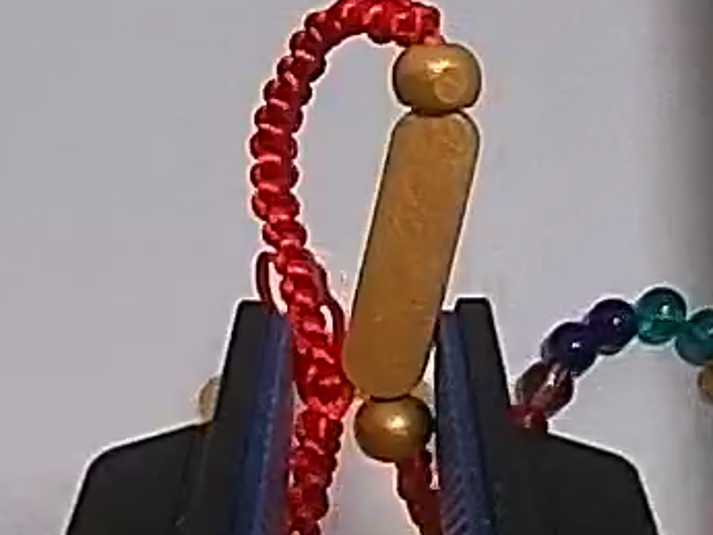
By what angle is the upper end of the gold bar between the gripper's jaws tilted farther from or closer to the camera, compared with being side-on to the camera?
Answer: closer by 6°
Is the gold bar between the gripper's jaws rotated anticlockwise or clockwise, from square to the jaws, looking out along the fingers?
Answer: clockwise
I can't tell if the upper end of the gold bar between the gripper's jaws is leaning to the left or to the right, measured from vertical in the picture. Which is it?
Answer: right
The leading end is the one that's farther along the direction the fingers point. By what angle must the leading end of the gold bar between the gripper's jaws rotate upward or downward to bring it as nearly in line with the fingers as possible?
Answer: turn it down by 72°
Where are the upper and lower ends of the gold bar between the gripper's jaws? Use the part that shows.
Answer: [436, 108] and [378, 398]
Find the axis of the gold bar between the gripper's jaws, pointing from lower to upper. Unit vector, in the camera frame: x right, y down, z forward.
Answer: (0.19, -0.97, -0.12)
